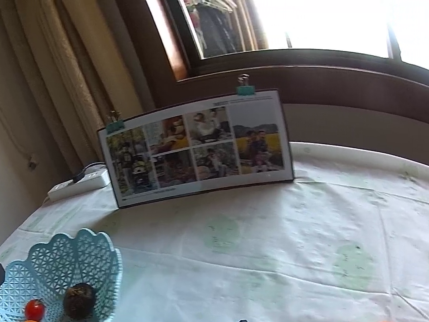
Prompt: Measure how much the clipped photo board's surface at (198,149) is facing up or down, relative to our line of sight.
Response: 1 degree down

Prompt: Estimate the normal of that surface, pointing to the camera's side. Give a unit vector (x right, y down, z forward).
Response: x=-0.07, y=0.06, z=-1.00

